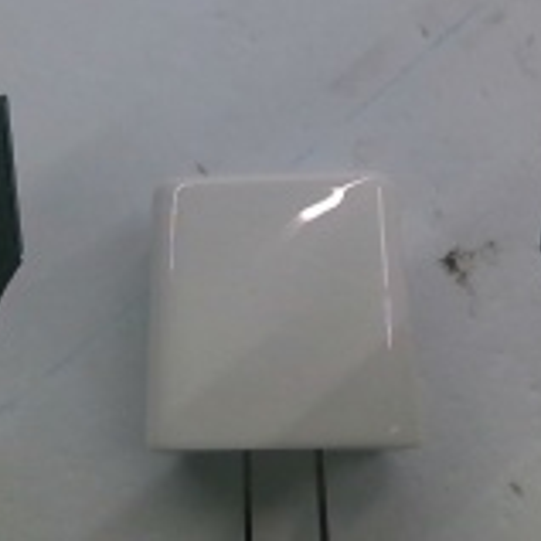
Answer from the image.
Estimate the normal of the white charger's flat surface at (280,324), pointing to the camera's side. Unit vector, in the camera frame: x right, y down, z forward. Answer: (0.01, -0.28, -0.96)
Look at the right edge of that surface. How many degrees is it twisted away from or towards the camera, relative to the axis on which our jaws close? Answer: towards by 3°
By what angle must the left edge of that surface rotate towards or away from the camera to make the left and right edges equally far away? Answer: turn it away from the camera by 1°
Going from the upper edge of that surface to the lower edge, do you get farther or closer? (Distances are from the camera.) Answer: closer
